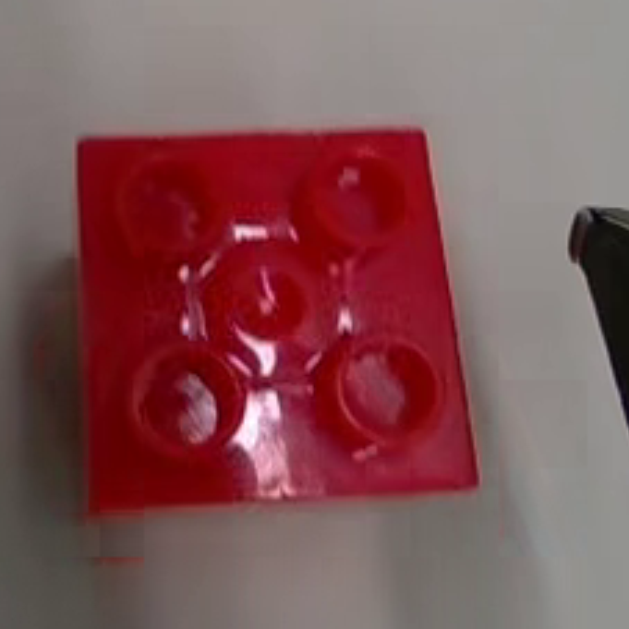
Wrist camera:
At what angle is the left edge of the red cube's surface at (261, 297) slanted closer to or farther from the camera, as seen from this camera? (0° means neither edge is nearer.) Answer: 7° closer
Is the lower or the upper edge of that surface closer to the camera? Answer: Lower
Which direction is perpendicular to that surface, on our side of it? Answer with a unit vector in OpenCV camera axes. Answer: [0.16, -0.16, -0.97]
